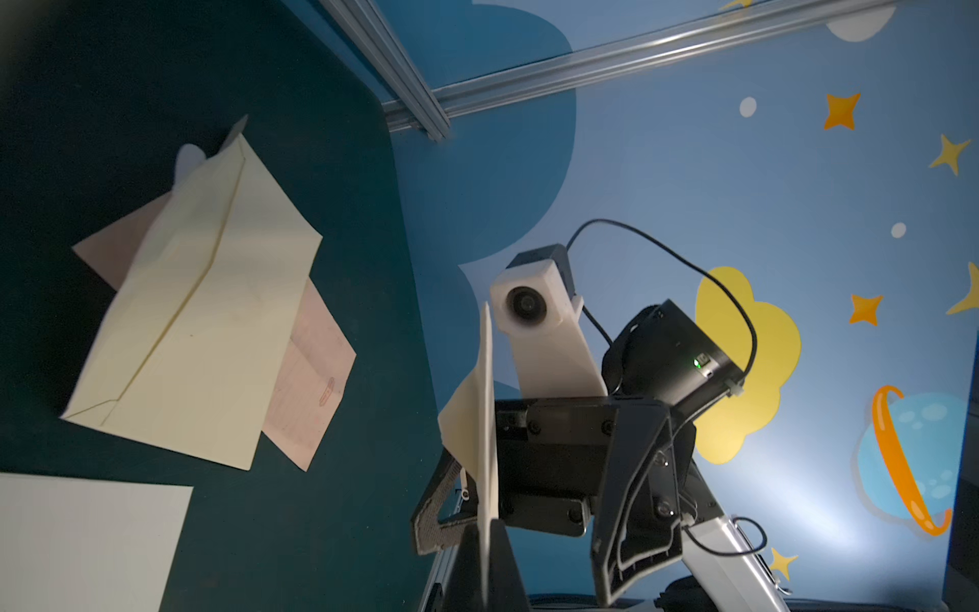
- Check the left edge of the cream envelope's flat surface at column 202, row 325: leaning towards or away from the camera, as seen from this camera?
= towards
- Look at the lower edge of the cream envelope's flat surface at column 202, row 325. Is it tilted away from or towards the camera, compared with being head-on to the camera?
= towards
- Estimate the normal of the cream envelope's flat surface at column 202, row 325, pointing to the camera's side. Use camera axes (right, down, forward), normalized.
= (0.98, -0.13, -0.15)
